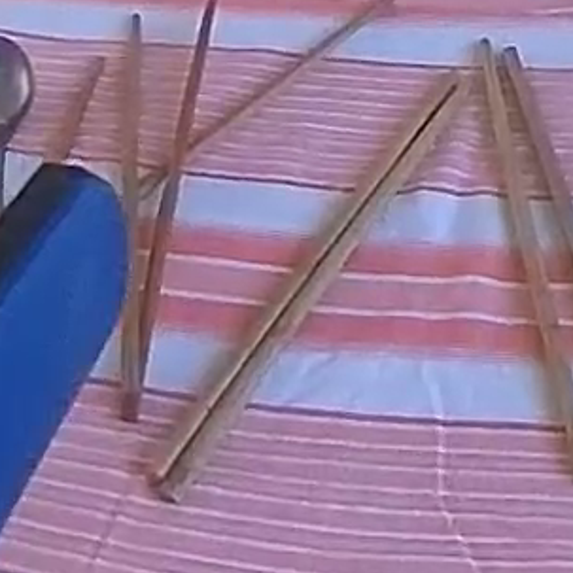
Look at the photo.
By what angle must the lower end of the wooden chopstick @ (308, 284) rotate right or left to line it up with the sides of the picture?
Turn it right by 37 degrees

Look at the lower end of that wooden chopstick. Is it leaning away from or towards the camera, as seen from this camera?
Towards the camera

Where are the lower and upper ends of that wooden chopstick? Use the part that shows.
(155, 490) and (463, 75)

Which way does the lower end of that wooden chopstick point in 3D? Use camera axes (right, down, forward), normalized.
x=-0.51, y=0.67, z=-0.55

